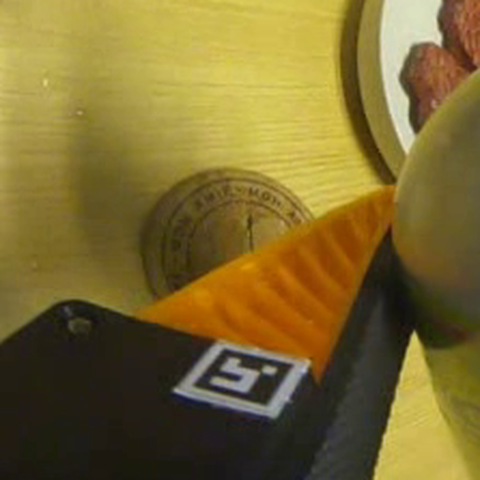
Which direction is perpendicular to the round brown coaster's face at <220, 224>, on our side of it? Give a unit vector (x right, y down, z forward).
(0.54, -0.09, -0.84)
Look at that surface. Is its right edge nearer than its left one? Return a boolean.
False
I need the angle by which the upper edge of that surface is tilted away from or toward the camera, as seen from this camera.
Away by 7°
